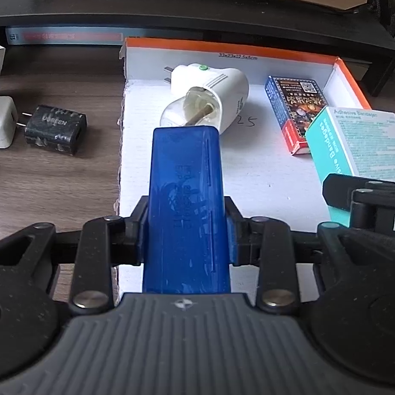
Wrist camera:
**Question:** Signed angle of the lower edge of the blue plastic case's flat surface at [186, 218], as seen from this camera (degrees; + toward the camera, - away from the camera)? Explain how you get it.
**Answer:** Normal (right, down, forward): [0.00, -0.46, -0.89]
Result: 24

